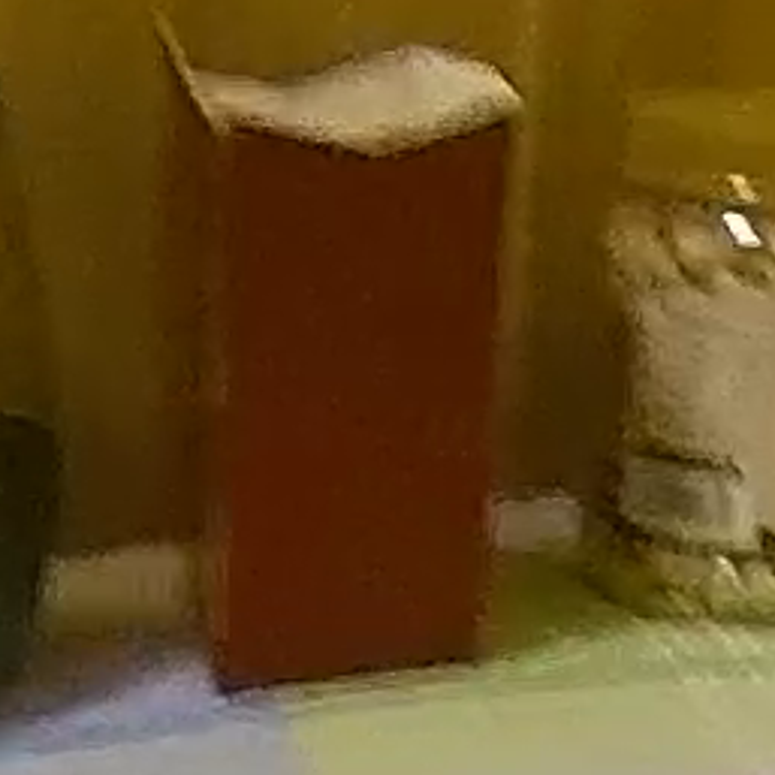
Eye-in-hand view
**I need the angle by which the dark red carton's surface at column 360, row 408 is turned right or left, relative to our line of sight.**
Right by 10 degrees

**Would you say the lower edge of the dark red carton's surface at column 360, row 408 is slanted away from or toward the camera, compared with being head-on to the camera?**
Away

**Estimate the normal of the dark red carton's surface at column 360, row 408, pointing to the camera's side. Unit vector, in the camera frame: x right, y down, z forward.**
x=0.18, y=0.23, z=-0.96

